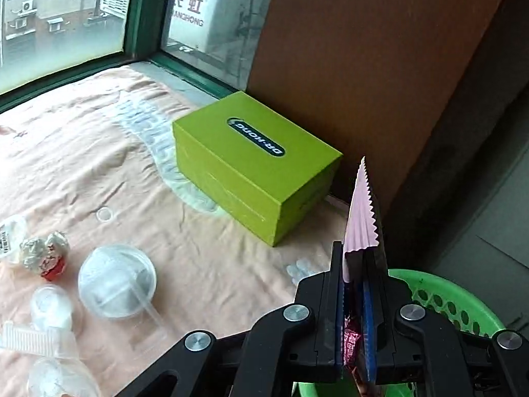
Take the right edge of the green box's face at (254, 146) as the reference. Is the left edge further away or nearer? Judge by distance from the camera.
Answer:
Nearer.
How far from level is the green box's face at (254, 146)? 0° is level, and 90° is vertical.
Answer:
6°.
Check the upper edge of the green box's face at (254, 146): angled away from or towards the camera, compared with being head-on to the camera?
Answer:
Away.
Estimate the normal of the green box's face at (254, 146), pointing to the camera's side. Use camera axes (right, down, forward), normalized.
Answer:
(0.10, -0.66, -0.74)
